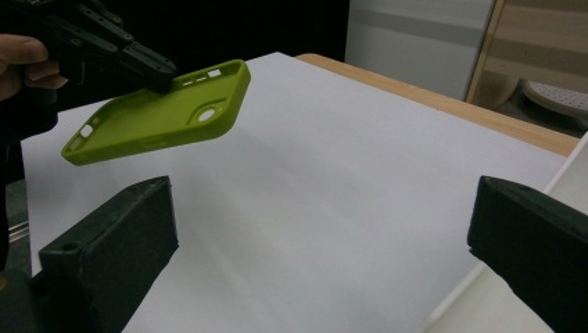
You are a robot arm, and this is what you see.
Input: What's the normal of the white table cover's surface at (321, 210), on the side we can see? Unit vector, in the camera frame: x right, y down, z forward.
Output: [-0.05, -0.80, -0.60]
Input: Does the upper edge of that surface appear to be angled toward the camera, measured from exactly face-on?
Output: No
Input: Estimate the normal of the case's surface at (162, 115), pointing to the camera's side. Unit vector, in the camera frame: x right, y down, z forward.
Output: [-0.34, -0.66, -0.67]
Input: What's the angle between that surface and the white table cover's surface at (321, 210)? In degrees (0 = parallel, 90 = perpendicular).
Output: 19 degrees
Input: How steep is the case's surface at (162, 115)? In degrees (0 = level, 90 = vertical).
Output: 19 degrees
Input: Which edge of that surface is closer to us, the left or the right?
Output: The right edge
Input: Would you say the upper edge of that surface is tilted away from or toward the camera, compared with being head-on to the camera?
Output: Away from the camera
